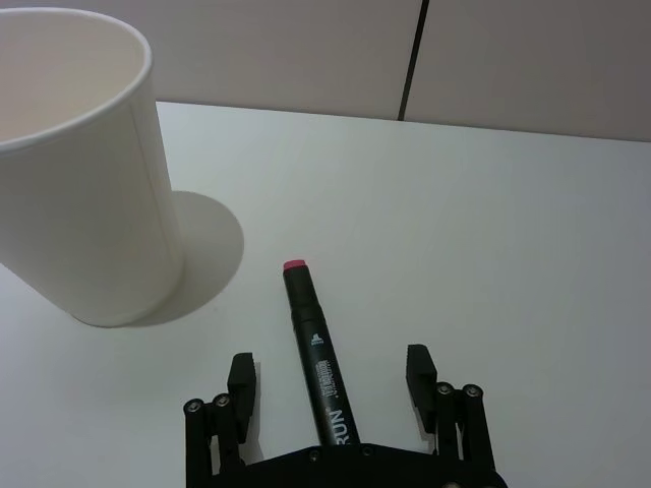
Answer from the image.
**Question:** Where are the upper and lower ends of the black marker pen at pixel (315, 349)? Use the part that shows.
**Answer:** (293, 260) and (340, 448)

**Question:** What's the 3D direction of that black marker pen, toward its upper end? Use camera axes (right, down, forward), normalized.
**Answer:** [-0.24, -0.73, 0.64]

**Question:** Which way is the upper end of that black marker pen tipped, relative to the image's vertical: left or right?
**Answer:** left

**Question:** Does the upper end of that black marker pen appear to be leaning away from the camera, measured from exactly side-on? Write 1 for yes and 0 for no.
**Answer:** 1

